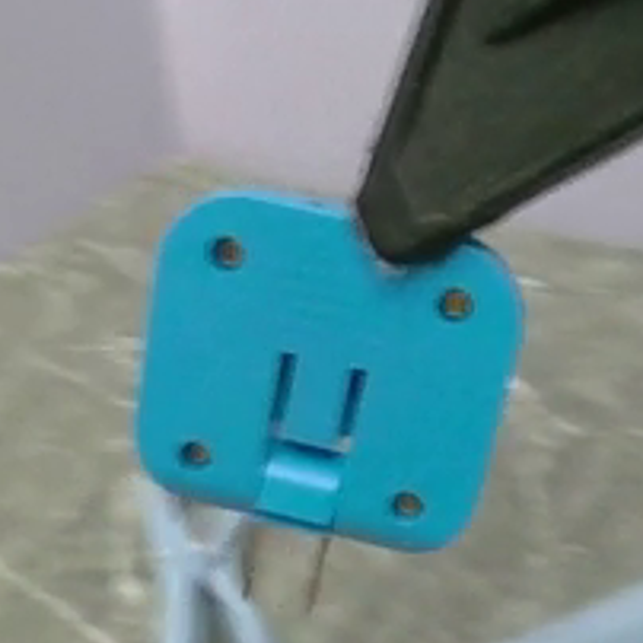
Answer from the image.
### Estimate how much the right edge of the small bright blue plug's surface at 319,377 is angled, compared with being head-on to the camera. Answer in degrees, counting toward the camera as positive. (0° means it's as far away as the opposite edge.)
8

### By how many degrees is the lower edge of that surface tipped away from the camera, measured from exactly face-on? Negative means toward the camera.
11

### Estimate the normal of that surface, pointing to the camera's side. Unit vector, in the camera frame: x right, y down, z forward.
[-0.14, 0.14, -0.98]

